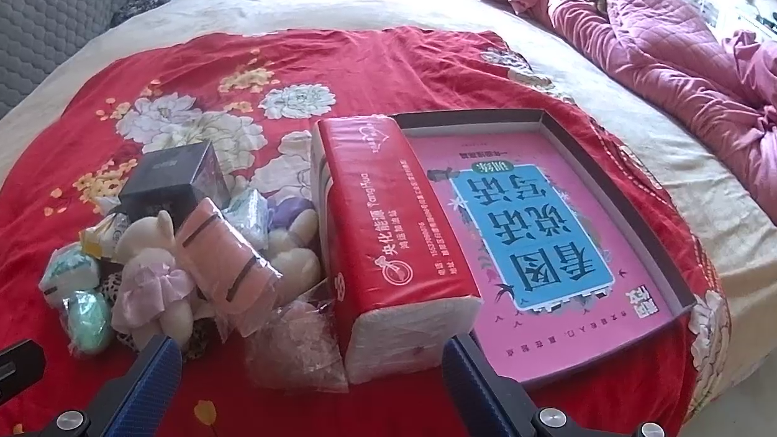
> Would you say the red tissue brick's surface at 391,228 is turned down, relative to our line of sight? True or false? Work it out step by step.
Normal (right, down, forward): (0.13, -0.70, -0.70)
Result: false
